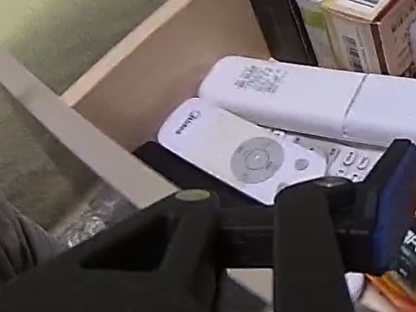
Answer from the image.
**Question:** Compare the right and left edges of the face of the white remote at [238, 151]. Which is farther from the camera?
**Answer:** The left edge

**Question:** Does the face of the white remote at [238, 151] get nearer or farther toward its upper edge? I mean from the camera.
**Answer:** Farther

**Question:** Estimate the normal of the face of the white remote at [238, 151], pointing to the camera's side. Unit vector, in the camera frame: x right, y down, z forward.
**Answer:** x=-0.35, y=-0.59, z=-0.73

